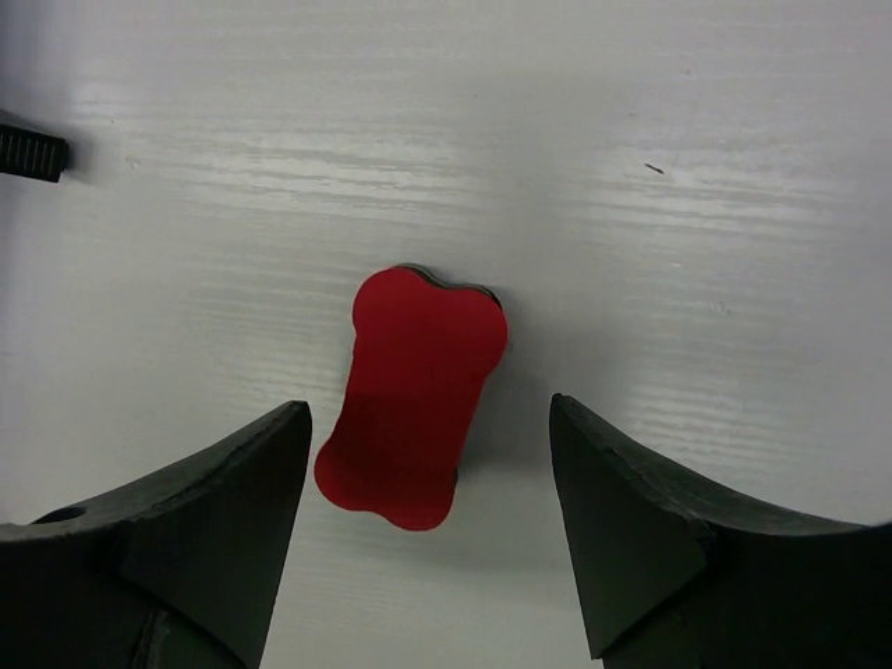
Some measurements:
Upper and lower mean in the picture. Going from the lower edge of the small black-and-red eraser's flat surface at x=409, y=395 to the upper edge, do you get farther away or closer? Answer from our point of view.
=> Closer.
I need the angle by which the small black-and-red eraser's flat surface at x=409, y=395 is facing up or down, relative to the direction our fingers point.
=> Up by 39 degrees.
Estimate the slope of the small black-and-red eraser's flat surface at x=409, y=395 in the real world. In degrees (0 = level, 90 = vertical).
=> 3 degrees.
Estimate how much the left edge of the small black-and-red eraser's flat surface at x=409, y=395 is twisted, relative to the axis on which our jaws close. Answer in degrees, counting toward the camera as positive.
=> -5
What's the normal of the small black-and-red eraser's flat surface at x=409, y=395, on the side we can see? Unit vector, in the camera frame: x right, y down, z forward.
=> [-0.09, 0.19, -0.98]
